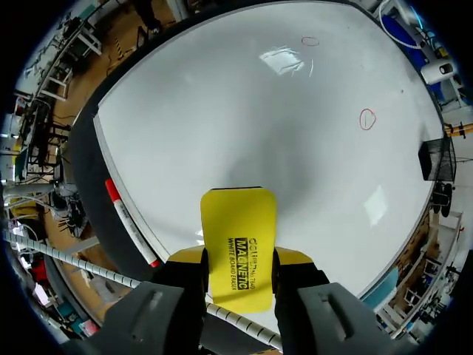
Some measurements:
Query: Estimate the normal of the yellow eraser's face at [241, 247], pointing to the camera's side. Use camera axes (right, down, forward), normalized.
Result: (-0.04, -0.06, -1.00)
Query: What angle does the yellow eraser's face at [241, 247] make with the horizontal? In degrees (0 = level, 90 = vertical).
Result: 3°
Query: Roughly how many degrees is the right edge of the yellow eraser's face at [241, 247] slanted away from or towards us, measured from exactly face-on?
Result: 0°
